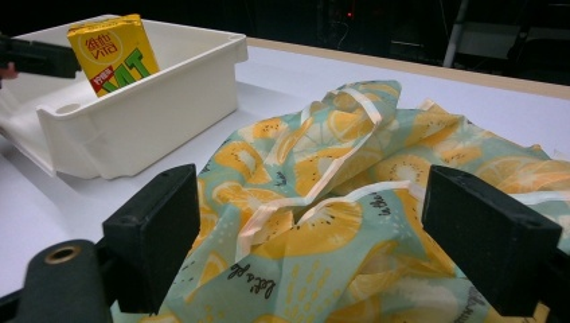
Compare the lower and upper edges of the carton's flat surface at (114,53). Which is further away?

the lower edge

